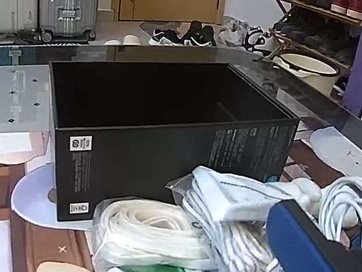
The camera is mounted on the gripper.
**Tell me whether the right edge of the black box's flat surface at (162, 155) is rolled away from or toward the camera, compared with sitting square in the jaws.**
away

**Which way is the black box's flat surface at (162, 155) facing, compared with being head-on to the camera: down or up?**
down

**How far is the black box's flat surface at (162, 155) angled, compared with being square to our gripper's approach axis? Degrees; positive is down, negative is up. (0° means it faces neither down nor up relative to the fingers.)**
10

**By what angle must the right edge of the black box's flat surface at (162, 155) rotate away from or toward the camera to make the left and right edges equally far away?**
turn it 22 degrees toward the camera

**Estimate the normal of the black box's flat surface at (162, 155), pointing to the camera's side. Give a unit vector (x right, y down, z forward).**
(0.35, 0.51, -0.79)

